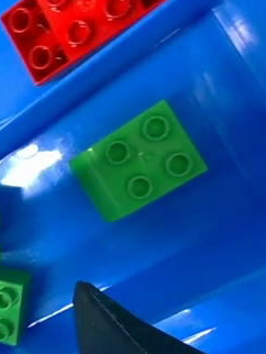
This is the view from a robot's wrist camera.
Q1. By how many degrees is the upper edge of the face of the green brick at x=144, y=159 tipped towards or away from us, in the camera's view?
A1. 3° towards

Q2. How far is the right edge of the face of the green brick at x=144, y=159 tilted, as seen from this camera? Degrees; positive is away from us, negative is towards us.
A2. -1

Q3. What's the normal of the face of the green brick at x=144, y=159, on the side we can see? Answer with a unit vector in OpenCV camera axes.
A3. x=-0.04, y=0.08, z=-1.00

